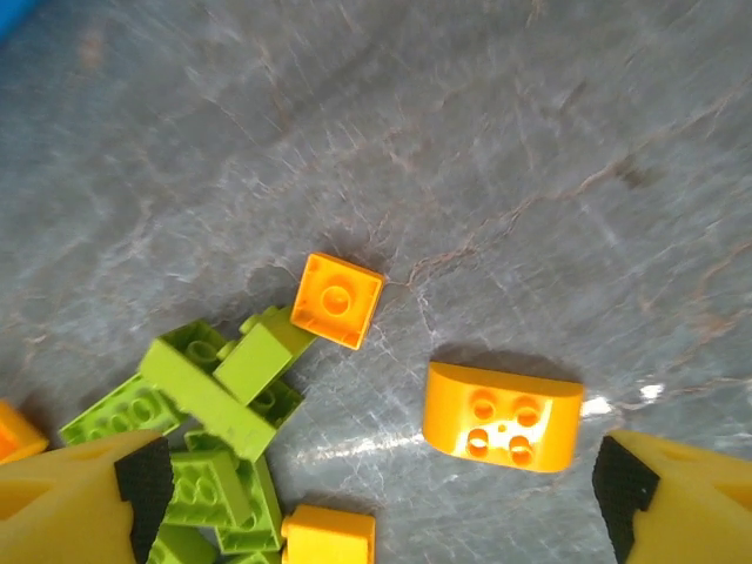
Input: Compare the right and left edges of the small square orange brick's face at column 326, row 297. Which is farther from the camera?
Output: the left edge
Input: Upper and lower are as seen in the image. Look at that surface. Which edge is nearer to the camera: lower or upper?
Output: the upper edge
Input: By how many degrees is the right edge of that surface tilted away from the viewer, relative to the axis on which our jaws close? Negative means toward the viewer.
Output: -9
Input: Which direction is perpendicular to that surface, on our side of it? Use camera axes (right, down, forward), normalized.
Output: [-0.17, 0.23, -0.96]
